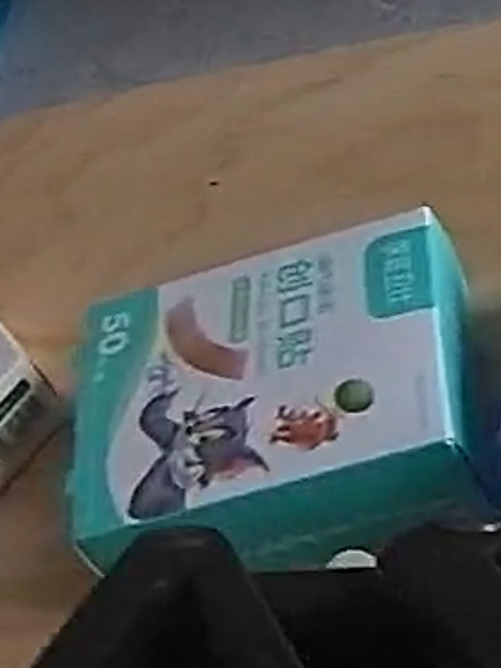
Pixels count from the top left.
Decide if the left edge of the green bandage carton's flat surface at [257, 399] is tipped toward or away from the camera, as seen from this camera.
Away from the camera.
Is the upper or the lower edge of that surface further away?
The upper edge.
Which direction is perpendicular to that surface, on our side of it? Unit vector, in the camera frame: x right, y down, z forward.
[-0.42, -0.61, -0.67]
